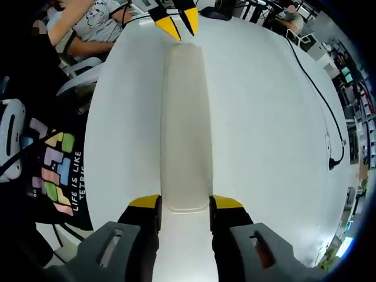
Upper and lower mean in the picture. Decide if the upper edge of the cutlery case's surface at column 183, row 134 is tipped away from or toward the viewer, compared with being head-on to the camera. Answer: Away from the viewer
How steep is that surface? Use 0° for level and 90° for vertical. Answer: 2 deg
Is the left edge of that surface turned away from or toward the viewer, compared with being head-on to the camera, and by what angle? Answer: Toward the viewer by 1 deg
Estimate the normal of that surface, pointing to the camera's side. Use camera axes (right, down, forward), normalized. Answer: [0.05, -0.15, -0.99]
